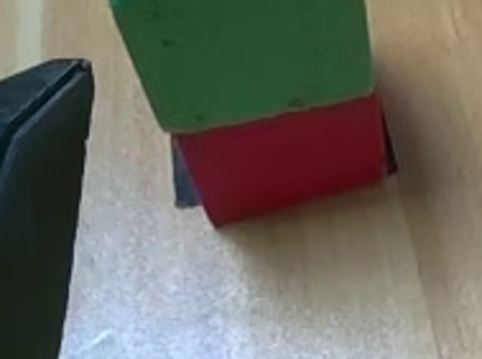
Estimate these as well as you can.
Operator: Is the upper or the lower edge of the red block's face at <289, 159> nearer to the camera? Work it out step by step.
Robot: Normal (right, down, forward): (0.21, 0.82, -0.54)
Result: upper
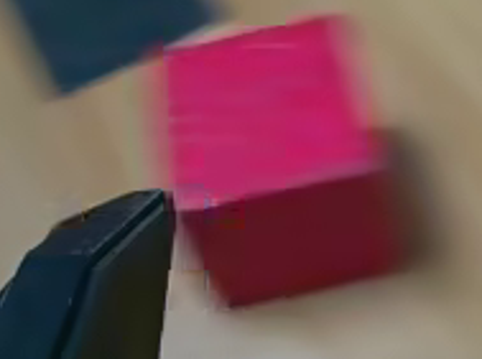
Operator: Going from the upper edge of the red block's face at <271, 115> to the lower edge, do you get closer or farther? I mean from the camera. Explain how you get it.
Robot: Normal (right, down, forward): (-0.23, -0.52, -0.82)
Result: closer
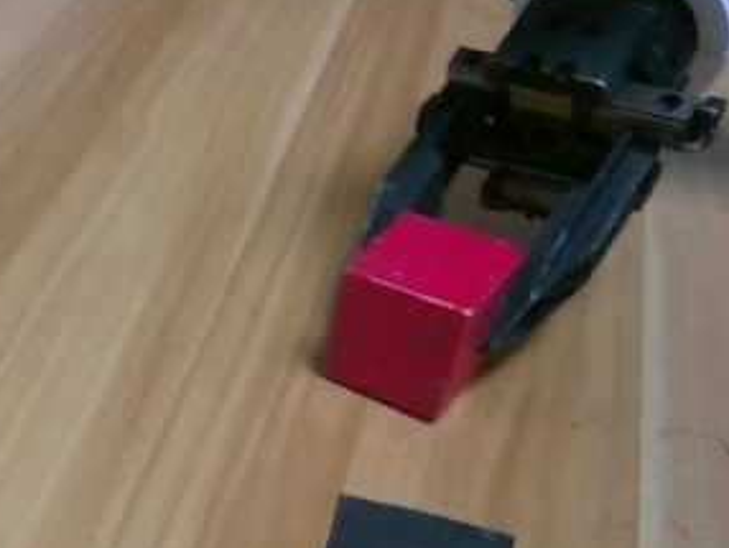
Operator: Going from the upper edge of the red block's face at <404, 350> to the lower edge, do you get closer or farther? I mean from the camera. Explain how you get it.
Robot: Normal (right, down, forward): (-0.46, 0.39, -0.80)
Result: farther
